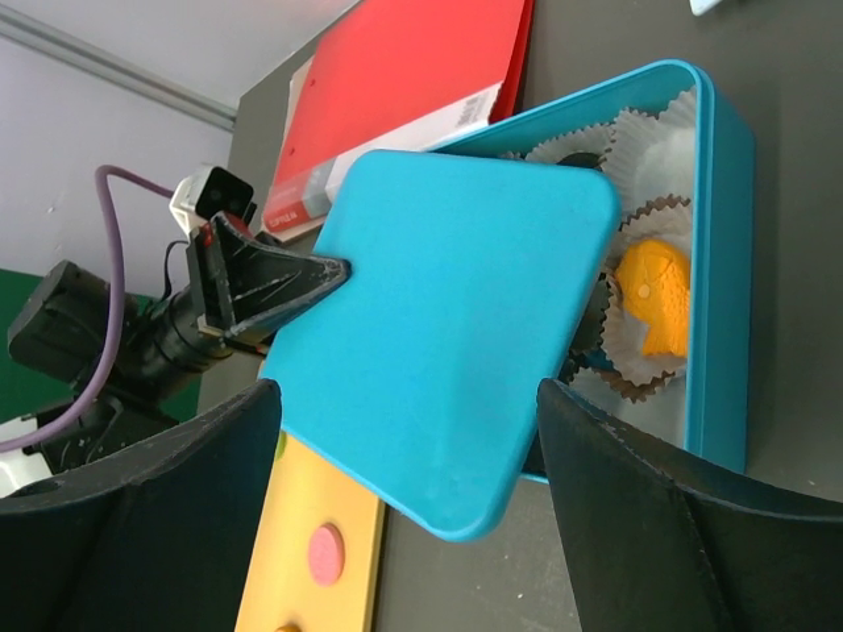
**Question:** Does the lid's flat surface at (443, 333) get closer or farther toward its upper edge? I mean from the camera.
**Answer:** Farther

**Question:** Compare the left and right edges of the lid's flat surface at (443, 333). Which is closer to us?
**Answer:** Right

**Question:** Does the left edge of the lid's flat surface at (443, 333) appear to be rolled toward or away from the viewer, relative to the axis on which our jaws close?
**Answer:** Away

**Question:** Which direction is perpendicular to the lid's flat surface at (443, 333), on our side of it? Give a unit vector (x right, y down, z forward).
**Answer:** (-0.54, -0.32, -0.78)

